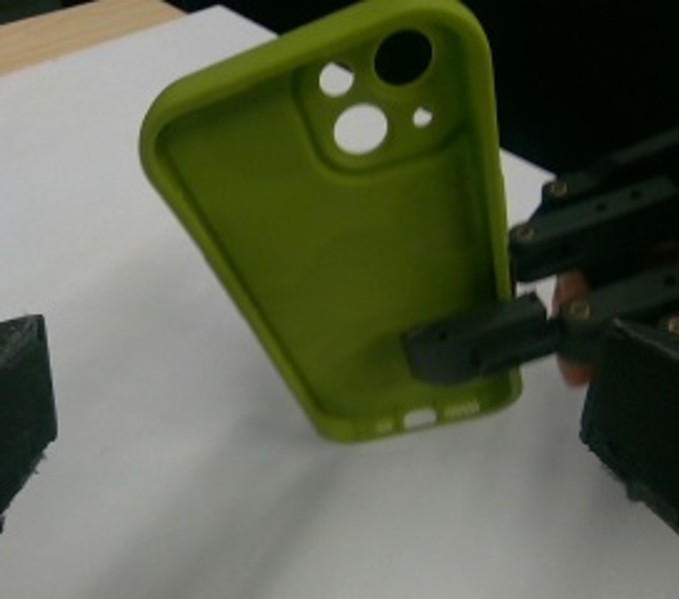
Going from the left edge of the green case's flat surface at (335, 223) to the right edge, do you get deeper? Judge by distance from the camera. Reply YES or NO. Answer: YES
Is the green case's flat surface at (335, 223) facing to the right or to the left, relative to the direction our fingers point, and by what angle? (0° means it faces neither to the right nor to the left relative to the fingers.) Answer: 5 degrees to the right
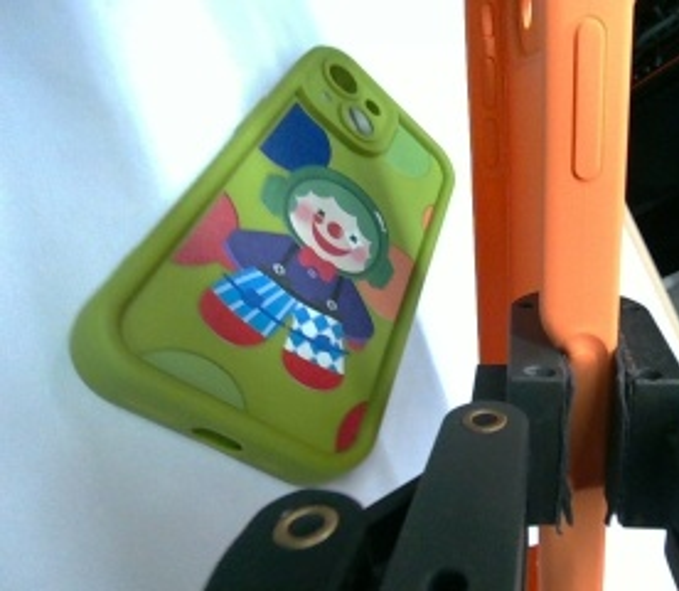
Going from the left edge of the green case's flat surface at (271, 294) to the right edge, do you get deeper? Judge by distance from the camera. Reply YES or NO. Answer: YES
